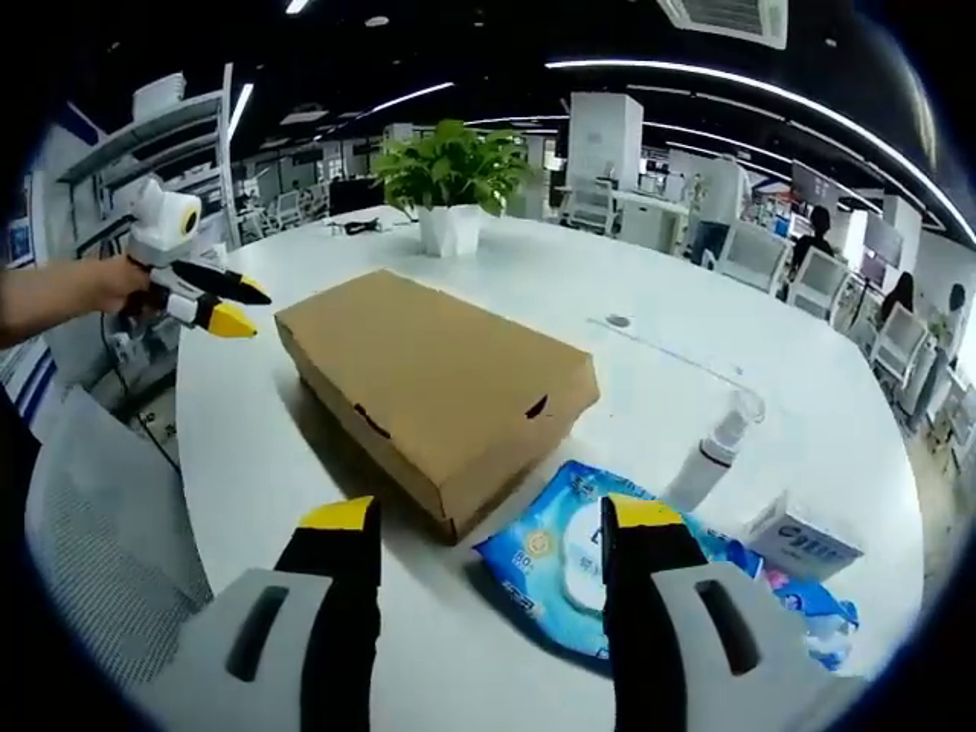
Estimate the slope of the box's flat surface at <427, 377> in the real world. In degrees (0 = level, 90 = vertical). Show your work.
Normal (right, down, forward): x=-0.01, y=-0.79, z=-0.61
Up: x=0.00, y=-0.81, z=-0.59
Result: 2 degrees.
